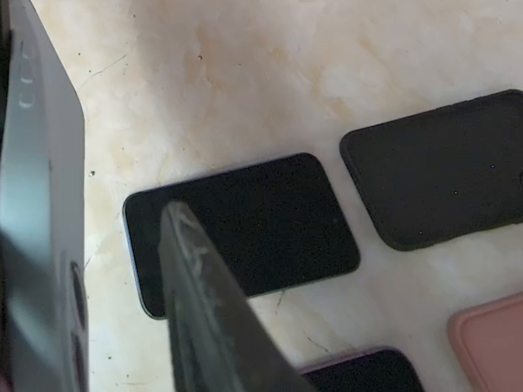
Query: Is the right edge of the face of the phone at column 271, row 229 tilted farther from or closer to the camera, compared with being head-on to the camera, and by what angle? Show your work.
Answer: Normal (right, down, forward): (0.22, -0.16, -0.96)
Result: 14 deg farther
